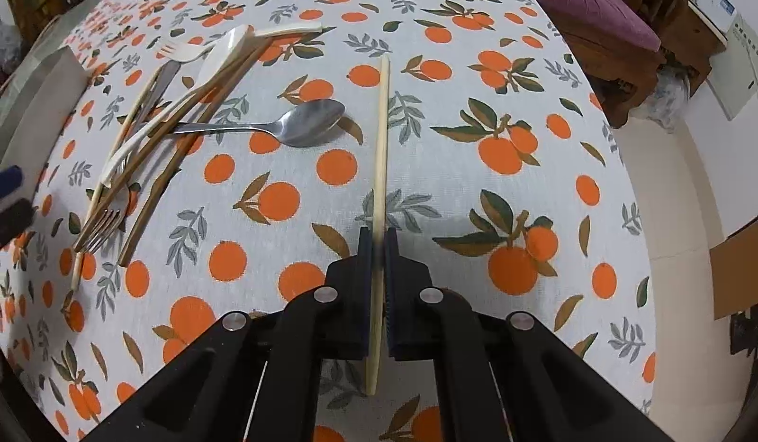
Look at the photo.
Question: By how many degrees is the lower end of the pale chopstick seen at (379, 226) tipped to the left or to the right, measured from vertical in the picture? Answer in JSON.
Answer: {"direction": "left", "degrees": 2}

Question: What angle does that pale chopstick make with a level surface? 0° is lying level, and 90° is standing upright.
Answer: 0°

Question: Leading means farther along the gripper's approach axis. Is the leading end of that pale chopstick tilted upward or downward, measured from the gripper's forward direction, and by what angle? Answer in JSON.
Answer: {"direction": "up", "degrees": 44}

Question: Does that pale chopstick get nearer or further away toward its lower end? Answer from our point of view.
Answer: nearer

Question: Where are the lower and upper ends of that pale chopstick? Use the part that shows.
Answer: (373, 395) and (384, 55)

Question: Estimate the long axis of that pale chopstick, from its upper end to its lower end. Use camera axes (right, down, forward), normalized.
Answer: (-0.03, 0.94, -0.35)

